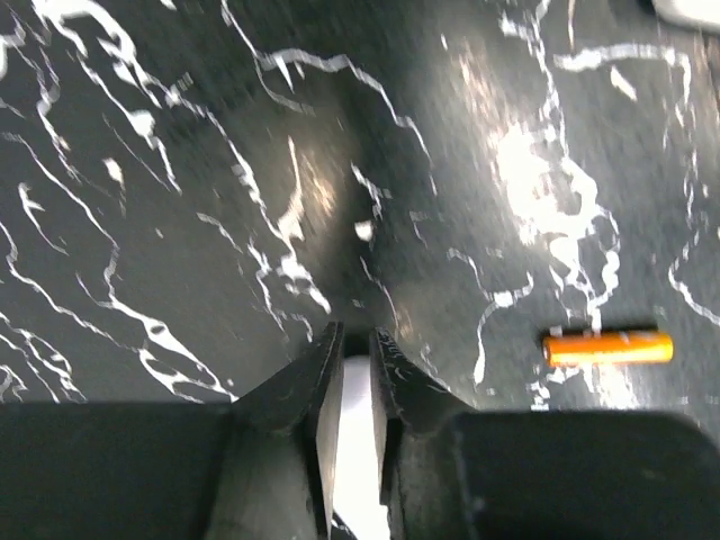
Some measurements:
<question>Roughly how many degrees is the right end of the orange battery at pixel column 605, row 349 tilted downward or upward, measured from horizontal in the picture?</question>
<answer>up by 2°</answer>
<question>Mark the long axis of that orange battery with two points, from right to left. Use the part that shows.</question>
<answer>column 673, row 346 and column 544, row 351</answer>
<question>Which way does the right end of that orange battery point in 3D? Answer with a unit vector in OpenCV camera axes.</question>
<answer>x=0.99, y=-0.06, z=-0.13</answer>
